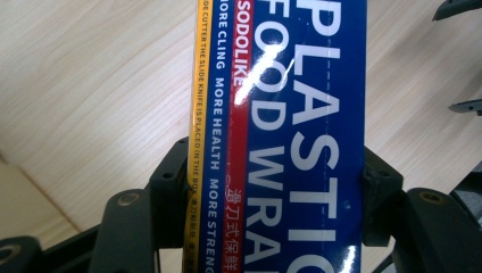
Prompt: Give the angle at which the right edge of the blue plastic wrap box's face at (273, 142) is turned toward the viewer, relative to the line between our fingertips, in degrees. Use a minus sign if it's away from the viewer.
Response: -1

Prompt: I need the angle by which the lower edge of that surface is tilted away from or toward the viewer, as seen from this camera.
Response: 3° toward

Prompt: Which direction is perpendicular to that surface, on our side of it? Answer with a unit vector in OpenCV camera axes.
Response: [0.02, -0.08, -1.00]

